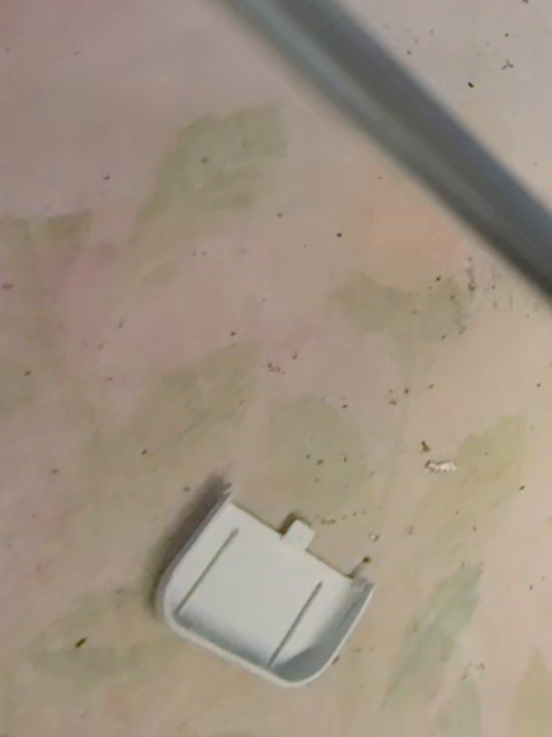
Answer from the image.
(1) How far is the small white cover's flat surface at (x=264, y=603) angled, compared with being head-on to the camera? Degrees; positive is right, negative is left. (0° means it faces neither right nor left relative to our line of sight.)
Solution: 31
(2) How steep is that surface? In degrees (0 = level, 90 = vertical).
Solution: 1°
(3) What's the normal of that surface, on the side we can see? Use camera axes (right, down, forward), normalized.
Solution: [0.50, -0.05, -0.87]
